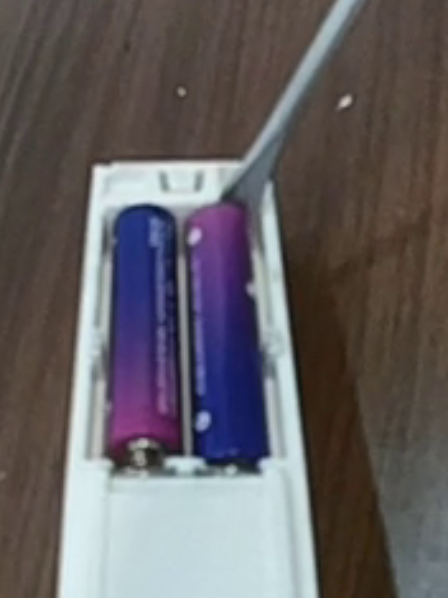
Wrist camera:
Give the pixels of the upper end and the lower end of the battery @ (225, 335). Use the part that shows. (218, 202) and (231, 468)
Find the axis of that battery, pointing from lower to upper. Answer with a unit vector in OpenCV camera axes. x=-0.04, y=-0.78, z=0.63
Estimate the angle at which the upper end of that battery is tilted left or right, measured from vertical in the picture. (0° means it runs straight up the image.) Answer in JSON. {"direction": "left", "degrees": 3}
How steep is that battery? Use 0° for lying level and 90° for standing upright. 5 degrees
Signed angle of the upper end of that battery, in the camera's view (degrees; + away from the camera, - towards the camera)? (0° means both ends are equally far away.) 37
